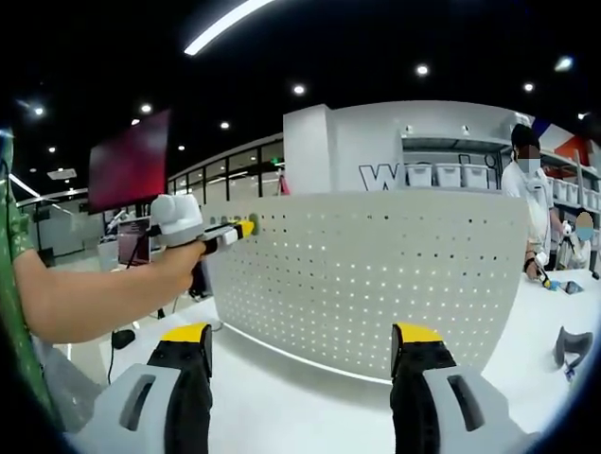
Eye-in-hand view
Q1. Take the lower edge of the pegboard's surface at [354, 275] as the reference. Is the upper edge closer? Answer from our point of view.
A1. yes

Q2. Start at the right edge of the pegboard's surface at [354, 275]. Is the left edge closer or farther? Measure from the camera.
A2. farther

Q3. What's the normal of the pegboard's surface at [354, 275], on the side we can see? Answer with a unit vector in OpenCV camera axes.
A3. (-0.52, 0.13, -0.84)

